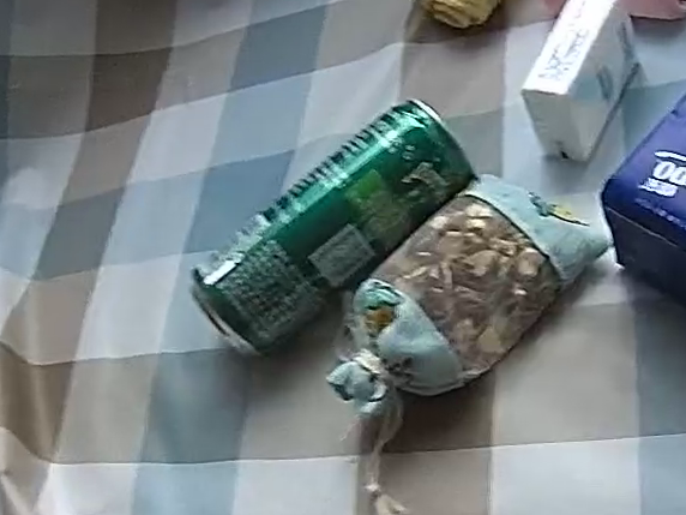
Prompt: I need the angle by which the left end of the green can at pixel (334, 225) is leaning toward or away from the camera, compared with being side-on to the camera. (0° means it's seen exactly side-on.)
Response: 2° toward the camera

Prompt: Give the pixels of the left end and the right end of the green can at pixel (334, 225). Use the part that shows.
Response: (224, 327) and (447, 125)

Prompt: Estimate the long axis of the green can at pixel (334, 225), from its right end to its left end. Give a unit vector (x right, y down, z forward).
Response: [-0.74, 0.67, -0.02]

